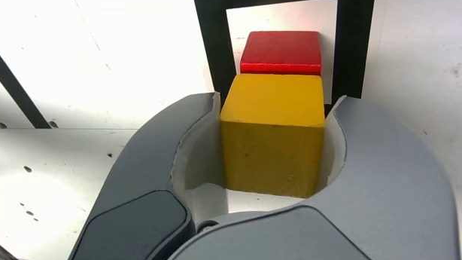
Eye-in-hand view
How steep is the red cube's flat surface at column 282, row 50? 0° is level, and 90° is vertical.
90°
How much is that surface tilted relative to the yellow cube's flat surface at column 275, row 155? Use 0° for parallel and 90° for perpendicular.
80°
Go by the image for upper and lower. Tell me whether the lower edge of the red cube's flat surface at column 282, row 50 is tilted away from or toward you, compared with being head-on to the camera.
Toward
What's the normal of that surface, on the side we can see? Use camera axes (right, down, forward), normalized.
(-0.06, -0.76, -0.65)
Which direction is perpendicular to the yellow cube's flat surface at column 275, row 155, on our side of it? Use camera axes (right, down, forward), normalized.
(-0.18, 0.50, -0.85)
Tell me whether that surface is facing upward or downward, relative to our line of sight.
Down
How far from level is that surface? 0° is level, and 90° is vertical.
11°
